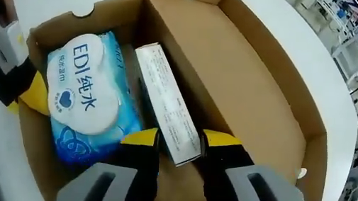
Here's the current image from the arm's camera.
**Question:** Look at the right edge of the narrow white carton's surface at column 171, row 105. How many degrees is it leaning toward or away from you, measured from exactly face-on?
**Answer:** 7° away.

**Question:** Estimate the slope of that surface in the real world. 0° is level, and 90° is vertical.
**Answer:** 3°.

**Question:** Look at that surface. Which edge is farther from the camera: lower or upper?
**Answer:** Upper.

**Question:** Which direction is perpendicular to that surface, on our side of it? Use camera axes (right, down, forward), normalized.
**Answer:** [0.15, -0.31, -0.94]

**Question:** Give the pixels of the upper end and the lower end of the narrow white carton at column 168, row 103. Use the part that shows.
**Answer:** column 145, row 45 and column 194, row 160

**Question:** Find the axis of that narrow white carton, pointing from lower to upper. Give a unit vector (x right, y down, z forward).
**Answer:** [-0.40, -0.89, 0.23]

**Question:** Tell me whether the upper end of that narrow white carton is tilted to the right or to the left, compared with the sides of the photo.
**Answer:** Left.

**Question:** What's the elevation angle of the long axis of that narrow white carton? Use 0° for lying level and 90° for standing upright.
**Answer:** 1°.

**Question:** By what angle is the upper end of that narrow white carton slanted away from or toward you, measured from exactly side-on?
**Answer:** 17° away.

